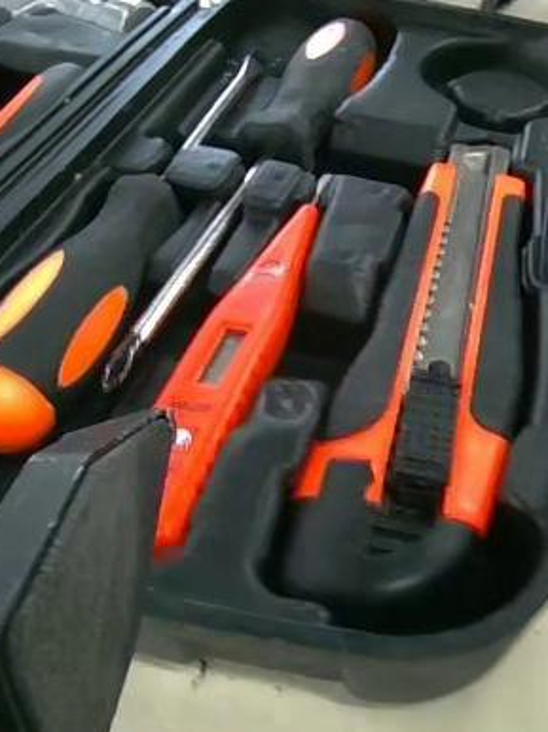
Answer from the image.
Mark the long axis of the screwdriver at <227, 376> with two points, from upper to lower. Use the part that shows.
<308, 202> and <146, 554>
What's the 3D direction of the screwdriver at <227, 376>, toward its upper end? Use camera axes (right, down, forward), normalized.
x=0.28, y=-0.68, z=0.68
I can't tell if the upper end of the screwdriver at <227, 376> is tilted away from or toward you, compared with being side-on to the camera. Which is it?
Away from me.
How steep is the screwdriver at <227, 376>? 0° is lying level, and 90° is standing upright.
3°.
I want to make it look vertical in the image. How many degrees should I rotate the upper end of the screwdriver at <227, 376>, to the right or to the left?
Turn it to the left by 25°.
